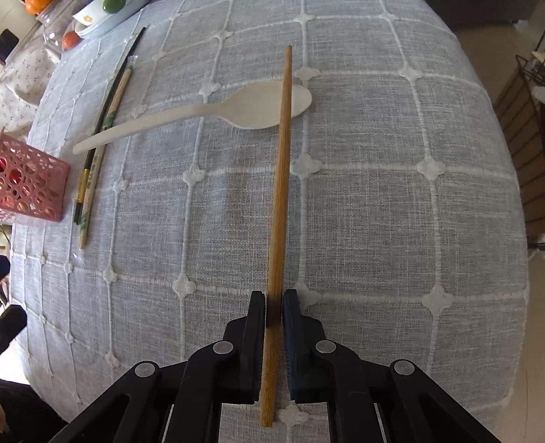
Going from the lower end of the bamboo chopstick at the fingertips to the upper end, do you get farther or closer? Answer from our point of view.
Farther.
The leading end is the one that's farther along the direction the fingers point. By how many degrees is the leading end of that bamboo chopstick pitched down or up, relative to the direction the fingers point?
Up by 67 deg.
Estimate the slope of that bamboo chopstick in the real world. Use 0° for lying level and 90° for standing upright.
0 deg.
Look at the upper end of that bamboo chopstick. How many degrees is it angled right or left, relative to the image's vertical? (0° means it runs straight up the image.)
Right by 3 deg.
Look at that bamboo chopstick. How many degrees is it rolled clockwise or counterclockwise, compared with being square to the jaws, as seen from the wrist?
Clockwise by 4 deg.
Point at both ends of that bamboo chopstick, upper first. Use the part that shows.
x=289, y=45 and x=266, y=426
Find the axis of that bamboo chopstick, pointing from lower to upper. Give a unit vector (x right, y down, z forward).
(0.06, -0.98, 0.17)
